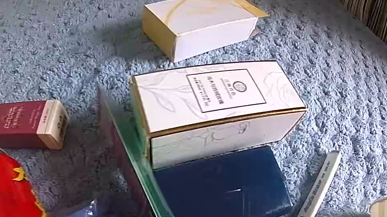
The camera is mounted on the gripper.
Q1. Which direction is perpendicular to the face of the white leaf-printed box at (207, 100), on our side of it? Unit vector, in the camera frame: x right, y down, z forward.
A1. (0.14, -0.56, -0.81)

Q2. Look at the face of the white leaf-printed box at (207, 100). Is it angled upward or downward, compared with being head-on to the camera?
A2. up

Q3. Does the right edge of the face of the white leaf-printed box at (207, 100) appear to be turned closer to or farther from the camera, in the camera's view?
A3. farther

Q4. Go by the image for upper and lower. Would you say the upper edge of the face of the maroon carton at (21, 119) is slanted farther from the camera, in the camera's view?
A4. yes

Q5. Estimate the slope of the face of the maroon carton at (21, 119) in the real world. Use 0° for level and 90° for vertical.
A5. 2°

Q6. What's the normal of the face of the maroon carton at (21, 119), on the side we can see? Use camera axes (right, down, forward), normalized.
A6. (0.16, -0.56, -0.82)

